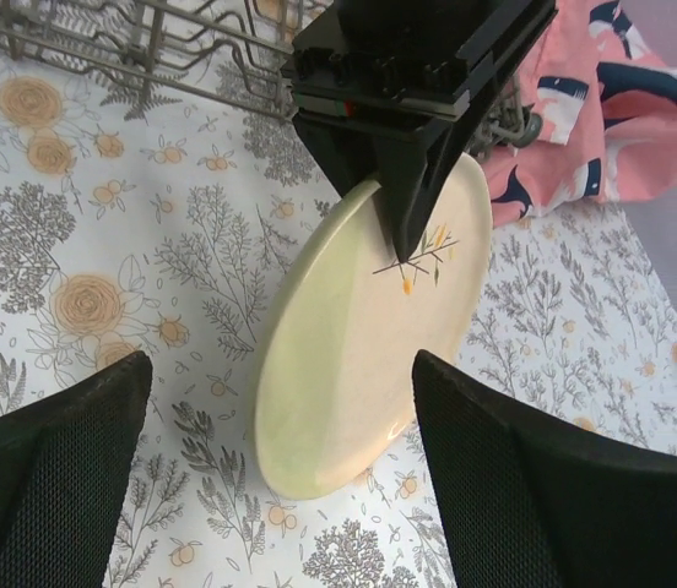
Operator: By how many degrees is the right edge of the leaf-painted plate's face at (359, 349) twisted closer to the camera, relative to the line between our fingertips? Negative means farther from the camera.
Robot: -44
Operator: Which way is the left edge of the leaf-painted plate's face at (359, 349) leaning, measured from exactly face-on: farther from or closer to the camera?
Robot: closer to the camera
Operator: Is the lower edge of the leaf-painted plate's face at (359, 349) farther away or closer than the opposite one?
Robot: farther away
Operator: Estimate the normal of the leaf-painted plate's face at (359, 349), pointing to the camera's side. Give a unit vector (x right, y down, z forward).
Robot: x=0.76, y=0.36, z=-0.54
